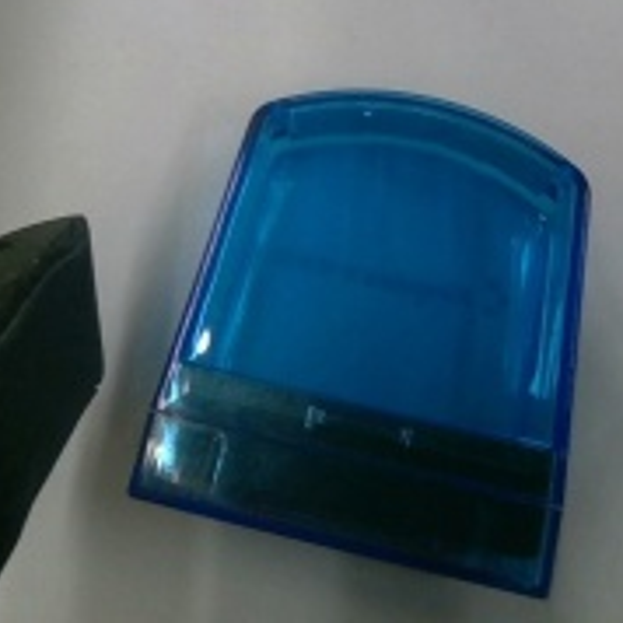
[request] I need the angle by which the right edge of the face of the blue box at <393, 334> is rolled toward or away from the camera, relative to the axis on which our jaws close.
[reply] Away from the camera by 4°.
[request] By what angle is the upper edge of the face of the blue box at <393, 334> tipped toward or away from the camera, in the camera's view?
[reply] Away from the camera by 13°.
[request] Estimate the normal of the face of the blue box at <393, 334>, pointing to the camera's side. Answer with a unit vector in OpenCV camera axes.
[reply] (0.03, -0.24, -0.97)
